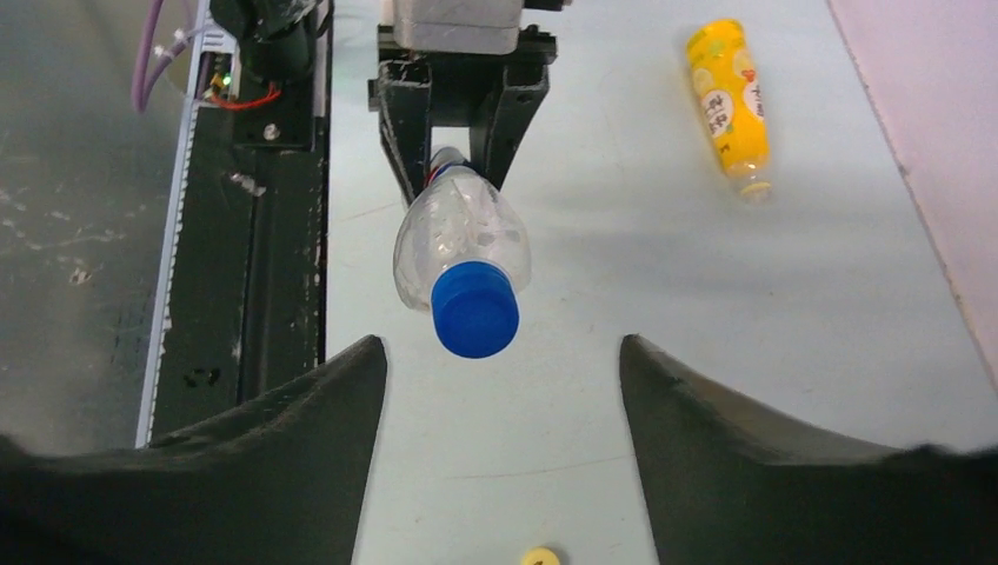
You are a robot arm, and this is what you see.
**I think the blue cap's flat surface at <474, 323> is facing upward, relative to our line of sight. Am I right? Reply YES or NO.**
NO

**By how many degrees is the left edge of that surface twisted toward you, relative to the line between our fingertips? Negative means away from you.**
10

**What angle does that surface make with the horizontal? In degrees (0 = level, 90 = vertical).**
41 degrees

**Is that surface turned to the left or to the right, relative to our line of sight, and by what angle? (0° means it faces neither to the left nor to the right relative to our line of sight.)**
right by 8 degrees

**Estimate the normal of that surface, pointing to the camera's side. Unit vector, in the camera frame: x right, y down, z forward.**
(0.16, 0.34, -0.93)

